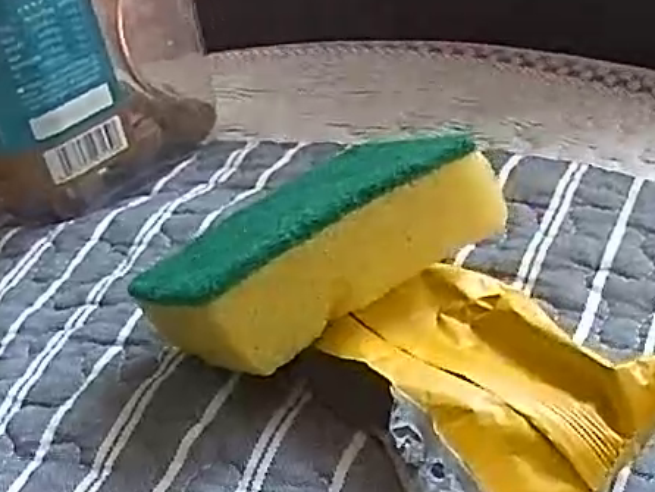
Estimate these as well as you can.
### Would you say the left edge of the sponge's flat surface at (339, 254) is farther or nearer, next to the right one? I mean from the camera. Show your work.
Normal (right, down, forward): (0.45, 0.05, -0.89)
Result: Nearer

